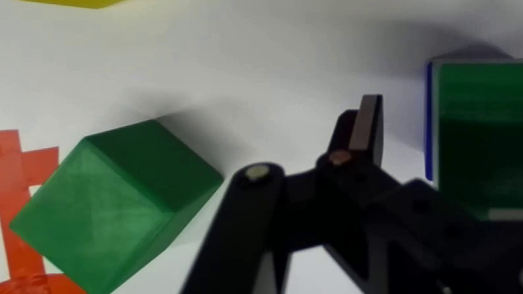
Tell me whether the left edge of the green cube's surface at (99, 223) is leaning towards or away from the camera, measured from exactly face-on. away from the camera
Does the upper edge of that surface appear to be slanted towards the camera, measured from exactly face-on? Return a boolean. true
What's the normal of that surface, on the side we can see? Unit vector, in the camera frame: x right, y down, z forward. x=-0.30, y=0.18, z=-0.94
